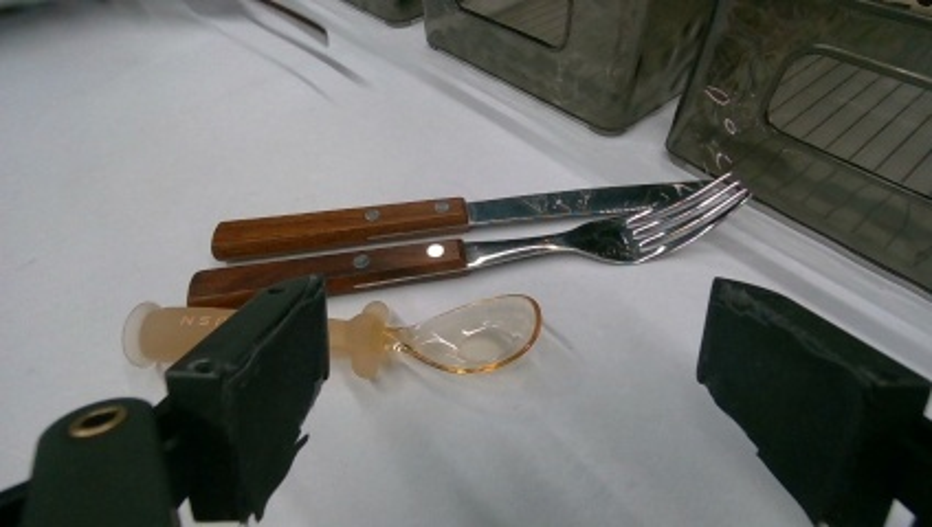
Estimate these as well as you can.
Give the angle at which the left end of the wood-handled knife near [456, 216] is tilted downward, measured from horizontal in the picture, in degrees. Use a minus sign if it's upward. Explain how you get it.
Ends: left [210, 243]; right [700, 191]
Result: 6

